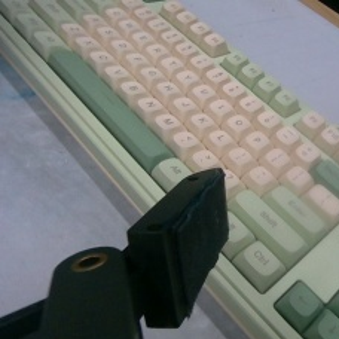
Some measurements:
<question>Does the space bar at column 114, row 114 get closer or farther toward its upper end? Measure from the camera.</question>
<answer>Farther.</answer>
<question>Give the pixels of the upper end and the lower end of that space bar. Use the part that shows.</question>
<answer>column 54, row 52 and column 162, row 165</answer>
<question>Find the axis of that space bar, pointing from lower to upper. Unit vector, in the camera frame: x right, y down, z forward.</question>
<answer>(-0.55, -0.63, 0.55)</answer>
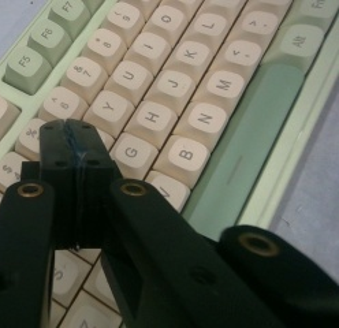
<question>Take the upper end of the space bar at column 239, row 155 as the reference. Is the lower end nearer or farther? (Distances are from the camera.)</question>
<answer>Nearer.</answer>
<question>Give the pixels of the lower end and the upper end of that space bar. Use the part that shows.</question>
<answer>column 202, row 234 and column 282, row 64</answer>
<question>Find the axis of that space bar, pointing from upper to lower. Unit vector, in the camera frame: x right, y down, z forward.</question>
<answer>(-0.40, 0.82, -0.41)</answer>
